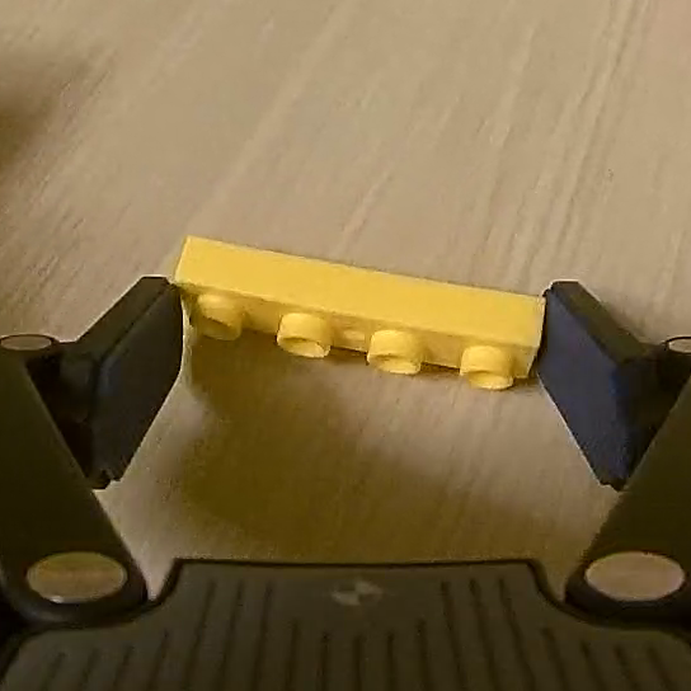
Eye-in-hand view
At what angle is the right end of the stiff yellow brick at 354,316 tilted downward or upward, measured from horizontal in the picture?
Down by 10°
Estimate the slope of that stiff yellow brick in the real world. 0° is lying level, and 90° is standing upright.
1°
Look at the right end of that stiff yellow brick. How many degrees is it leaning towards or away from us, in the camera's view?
Towards by 7°
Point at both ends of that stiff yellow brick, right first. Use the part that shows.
539,345 and 170,281
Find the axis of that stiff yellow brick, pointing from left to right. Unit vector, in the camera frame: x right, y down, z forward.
(0.98, 0.18, -0.13)
